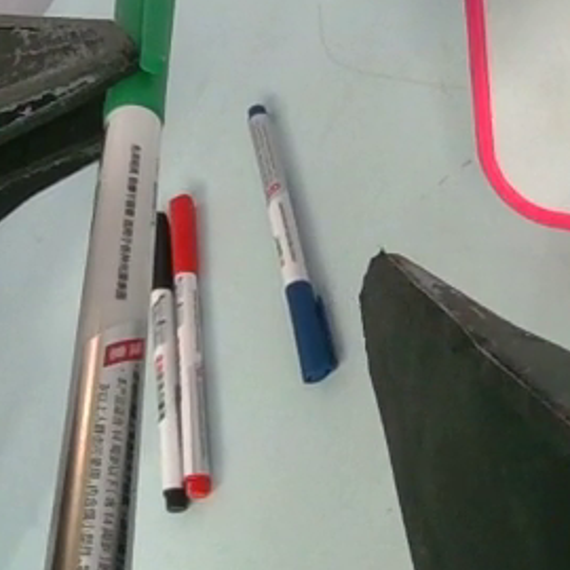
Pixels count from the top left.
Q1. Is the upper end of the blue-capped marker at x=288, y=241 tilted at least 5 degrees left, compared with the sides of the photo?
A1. yes

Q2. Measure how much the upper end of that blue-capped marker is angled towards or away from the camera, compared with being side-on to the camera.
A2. 35 degrees away

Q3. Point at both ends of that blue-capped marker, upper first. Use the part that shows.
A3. x=253, y=106 and x=323, y=381

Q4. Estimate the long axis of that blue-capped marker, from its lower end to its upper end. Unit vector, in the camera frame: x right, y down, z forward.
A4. x=-0.19, y=-0.83, z=0.52

